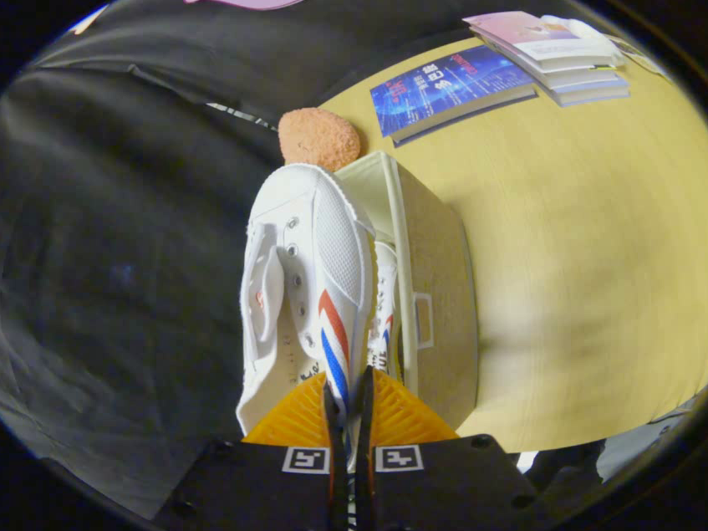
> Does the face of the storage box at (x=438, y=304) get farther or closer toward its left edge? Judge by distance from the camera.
closer
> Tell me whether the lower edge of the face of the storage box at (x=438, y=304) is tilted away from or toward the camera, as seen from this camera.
toward the camera
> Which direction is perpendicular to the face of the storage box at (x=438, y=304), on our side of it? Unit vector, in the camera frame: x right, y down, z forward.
[0.78, -0.18, -0.59]
